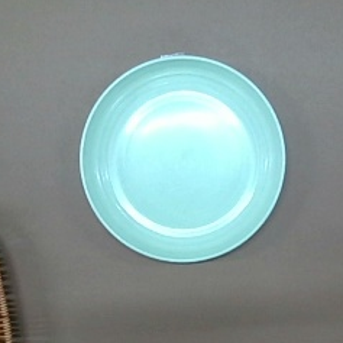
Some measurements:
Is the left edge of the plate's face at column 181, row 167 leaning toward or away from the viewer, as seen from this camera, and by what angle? 3° away.
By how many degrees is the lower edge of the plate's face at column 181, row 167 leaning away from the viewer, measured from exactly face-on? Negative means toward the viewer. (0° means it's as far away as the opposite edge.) -1
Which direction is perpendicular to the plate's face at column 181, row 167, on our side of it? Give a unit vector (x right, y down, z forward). x=-0.07, y=-0.01, z=-1.00
